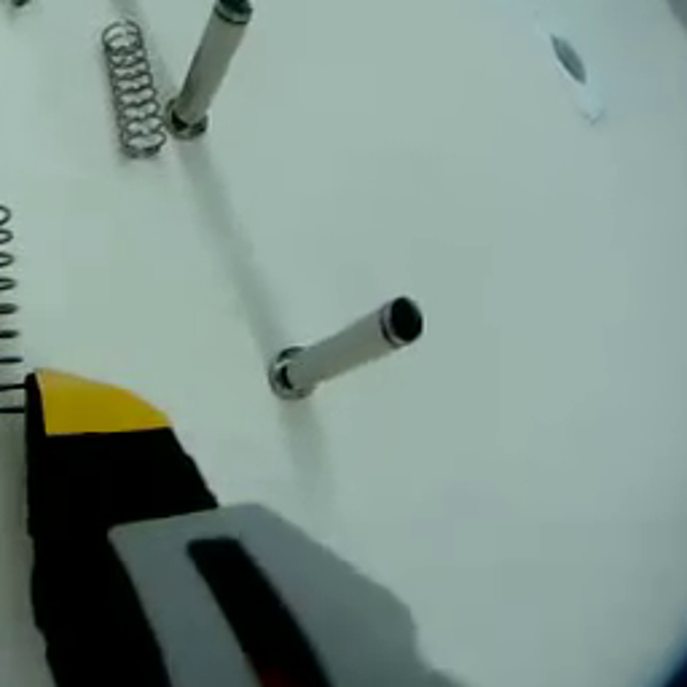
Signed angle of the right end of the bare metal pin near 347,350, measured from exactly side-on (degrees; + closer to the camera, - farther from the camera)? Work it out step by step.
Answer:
Ends: right 421,312; left 270,383
Axis, left to right (right, down, forward): [0.54, -0.23, -0.81]
Result: 56
